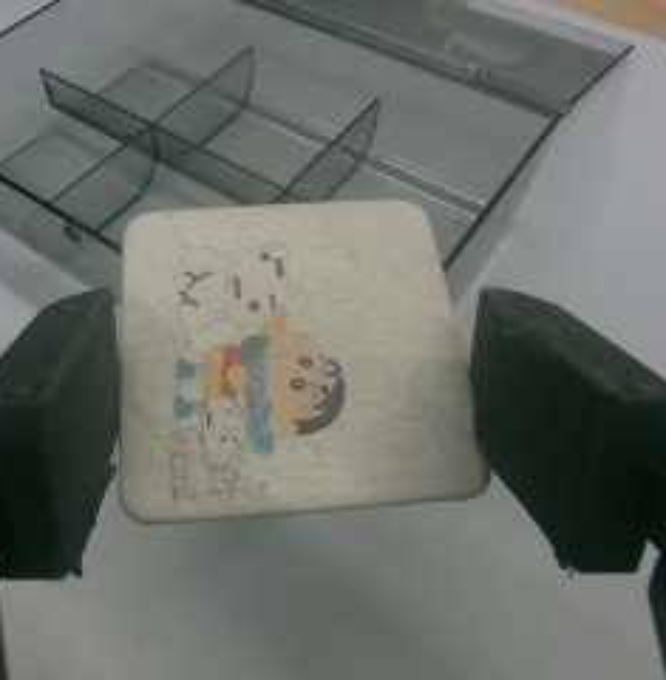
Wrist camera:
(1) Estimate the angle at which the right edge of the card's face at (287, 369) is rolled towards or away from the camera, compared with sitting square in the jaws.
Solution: 0 degrees
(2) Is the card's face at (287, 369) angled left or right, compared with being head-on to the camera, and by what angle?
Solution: 4 degrees right
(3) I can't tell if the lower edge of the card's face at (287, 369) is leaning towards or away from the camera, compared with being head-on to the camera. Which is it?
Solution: towards
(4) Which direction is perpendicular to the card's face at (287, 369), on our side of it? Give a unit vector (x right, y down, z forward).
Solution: x=0.13, y=-0.36, z=-0.92
